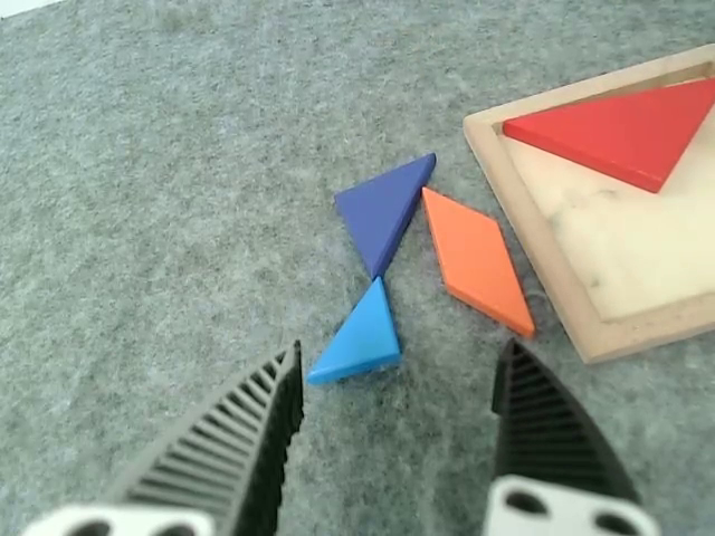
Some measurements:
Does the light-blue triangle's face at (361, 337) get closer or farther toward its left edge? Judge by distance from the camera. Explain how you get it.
Normal (right, down, forward): [-0.23, -0.53, -0.81]
Result: Farther.
